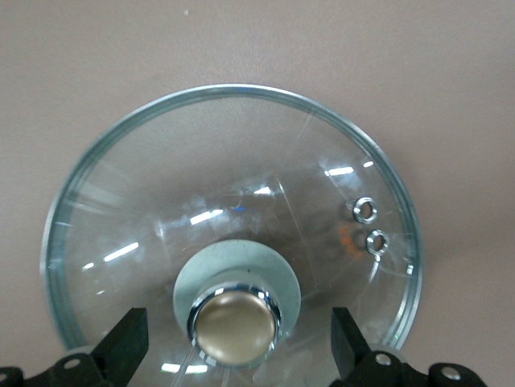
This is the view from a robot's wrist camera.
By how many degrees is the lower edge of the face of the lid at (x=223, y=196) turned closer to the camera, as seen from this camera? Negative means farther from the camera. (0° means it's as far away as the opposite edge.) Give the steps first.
Normal (right, down, forward): (0.03, 0.14, -0.99)
Result: -8
